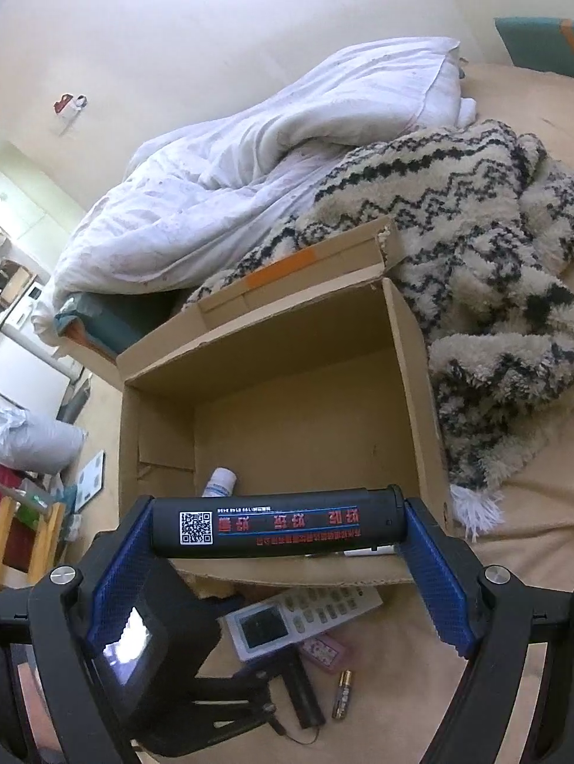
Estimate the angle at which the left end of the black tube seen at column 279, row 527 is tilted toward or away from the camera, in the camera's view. toward the camera by 5°
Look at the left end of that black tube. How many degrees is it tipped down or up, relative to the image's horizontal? down by 5°
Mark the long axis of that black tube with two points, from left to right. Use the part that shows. column 151, row 532 and column 407, row 511
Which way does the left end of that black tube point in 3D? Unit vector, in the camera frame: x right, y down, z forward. [-0.99, 0.04, -0.13]
